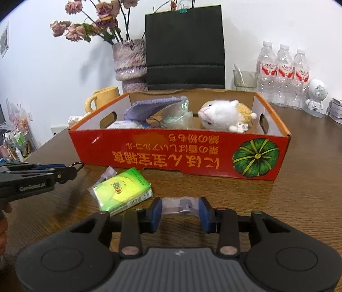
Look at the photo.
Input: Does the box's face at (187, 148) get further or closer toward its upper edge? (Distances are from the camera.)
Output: Closer.
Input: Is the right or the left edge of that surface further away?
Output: The left edge.
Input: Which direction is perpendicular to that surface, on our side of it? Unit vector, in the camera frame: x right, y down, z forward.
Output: x=-0.25, y=0.55, z=-0.80
